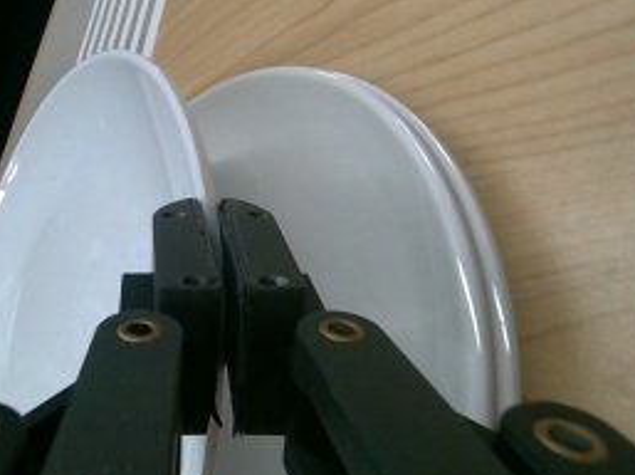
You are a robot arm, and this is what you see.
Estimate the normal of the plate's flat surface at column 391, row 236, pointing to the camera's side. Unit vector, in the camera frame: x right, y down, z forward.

x=-0.82, y=-0.10, z=-0.56

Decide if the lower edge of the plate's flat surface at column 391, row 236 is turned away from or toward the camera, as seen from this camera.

toward

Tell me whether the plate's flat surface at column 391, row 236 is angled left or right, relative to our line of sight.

left

